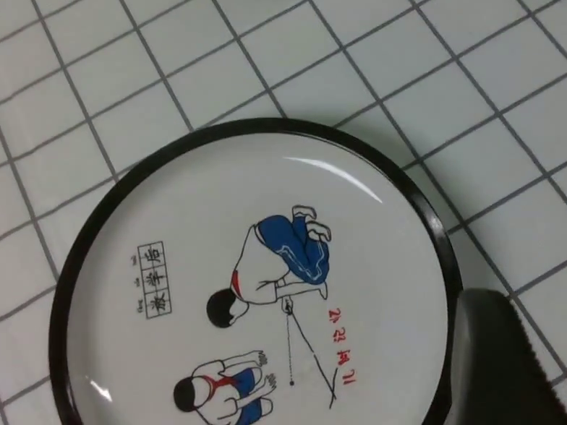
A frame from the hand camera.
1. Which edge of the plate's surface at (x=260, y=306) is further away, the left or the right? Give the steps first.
Normal (right, down, forward): x=-0.19, y=-0.28, z=-0.94
Result: left
